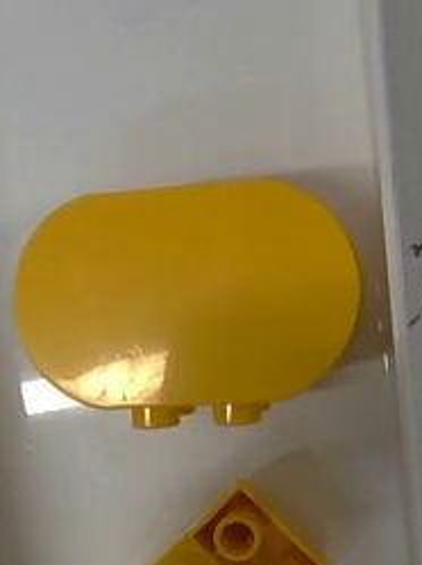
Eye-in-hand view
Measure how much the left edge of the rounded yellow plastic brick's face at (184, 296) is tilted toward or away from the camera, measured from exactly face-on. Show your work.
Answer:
Normal (right, down, forward): [-0.17, 0.00, -0.98]
Result: away by 12 degrees
